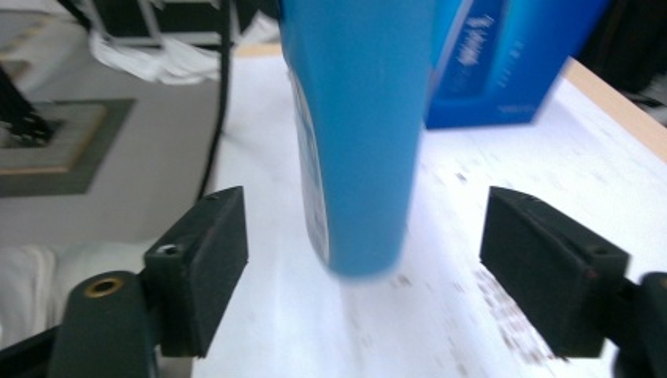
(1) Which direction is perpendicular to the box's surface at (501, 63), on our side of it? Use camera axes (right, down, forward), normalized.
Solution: (0.10, 0.74, -0.66)
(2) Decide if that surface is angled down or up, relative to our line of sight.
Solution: Down
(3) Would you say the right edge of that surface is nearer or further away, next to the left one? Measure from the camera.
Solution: Further away
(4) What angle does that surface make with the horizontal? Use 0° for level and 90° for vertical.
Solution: 89 degrees
